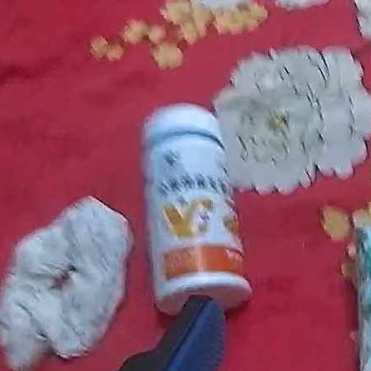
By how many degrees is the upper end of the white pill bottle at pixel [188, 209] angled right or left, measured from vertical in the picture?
Left by 10°.
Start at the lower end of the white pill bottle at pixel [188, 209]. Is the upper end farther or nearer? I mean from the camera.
Farther.
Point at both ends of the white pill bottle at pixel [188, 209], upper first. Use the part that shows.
[173, 104] and [209, 312]
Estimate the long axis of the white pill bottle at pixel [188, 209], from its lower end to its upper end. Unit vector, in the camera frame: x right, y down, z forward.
x=-0.14, y=-0.84, z=0.53
